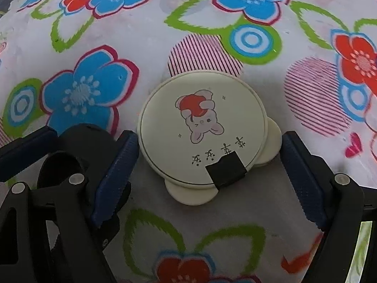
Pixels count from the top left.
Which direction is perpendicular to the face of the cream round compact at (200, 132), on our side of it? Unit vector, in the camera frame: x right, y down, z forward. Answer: x=-0.14, y=-0.30, z=-0.94
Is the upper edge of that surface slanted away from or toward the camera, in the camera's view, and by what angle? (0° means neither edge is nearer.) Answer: 20 degrees away
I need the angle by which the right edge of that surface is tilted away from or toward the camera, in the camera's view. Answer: 5 degrees toward
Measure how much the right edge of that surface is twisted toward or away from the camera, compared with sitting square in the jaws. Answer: 3 degrees toward
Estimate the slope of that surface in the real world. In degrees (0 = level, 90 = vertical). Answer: 3 degrees
